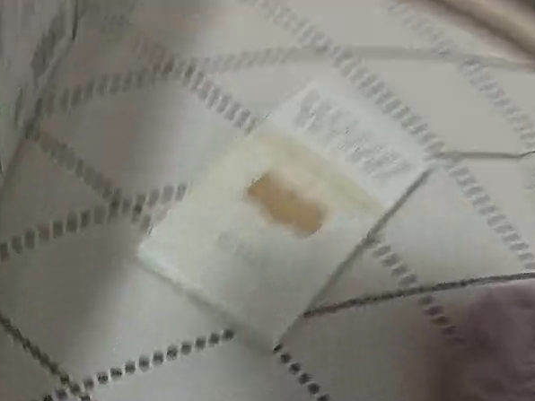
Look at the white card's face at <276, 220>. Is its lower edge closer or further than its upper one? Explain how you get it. Normal (right, down, forward): (0.19, -0.44, -0.88)
Result: closer
